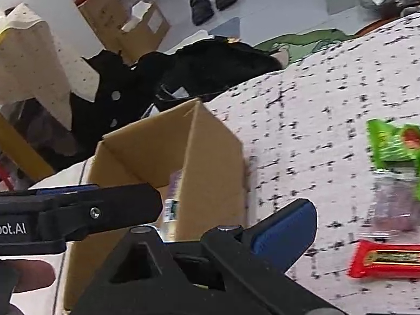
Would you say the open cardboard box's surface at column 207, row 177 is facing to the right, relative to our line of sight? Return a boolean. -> True
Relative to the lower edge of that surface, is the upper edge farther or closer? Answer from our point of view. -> Farther
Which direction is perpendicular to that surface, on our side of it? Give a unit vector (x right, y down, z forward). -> x=0.75, y=-0.33, z=-0.58
